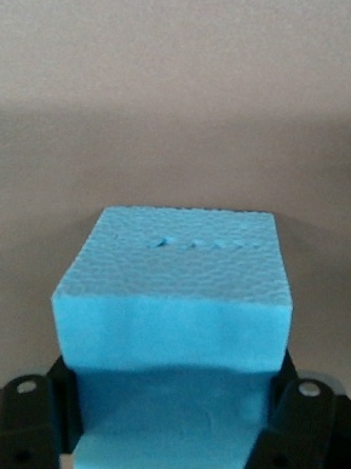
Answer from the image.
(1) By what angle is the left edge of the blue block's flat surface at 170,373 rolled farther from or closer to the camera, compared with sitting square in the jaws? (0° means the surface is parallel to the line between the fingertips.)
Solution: 0 deg
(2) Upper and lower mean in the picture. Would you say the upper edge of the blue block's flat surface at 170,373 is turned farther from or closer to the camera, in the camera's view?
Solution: closer
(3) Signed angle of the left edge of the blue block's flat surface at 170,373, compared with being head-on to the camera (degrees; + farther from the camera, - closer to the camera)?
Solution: 5
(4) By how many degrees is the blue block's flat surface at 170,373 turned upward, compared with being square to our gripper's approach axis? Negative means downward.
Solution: -16
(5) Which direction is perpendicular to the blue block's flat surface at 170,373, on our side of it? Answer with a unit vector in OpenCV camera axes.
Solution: x=-0.07, y=0.45, z=-0.89
